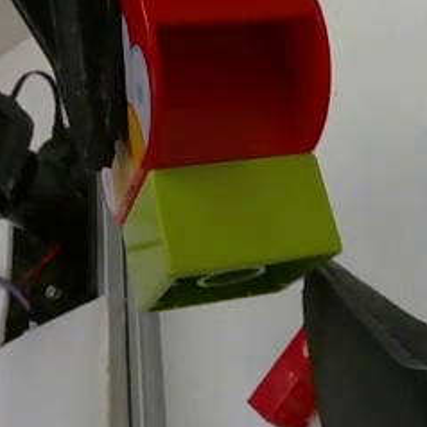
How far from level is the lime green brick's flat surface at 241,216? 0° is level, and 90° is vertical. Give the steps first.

Normal (right, down, forward): x=0.23, y=-0.30, z=-0.93
Up: x=-0.57, y=-0.44, z=-0.70
Result: 50°

